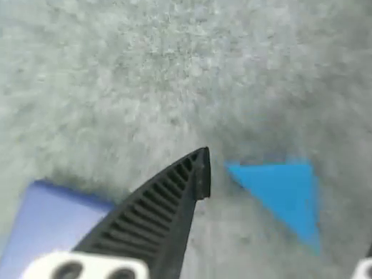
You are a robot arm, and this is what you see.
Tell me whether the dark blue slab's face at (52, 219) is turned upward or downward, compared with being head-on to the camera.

Downward

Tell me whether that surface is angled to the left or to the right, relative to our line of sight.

To the left

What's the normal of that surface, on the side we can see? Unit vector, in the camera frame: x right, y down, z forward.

x=-0.11, y=0.12, z=-0.99

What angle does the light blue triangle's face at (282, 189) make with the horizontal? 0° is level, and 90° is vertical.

3 degrees

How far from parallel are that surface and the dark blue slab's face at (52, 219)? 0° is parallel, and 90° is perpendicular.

7 degrees

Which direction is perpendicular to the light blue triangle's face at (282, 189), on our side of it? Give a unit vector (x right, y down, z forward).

x=-0.13, y=0.00, z=-0.99

